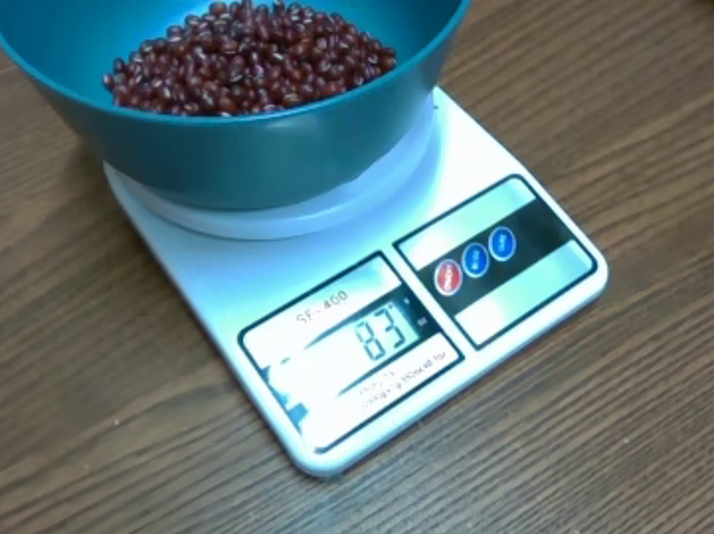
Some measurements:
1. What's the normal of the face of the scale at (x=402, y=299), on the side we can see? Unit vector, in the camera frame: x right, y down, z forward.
(0.06, -0.49, -0.87)
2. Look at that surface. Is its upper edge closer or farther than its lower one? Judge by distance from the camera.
Farther
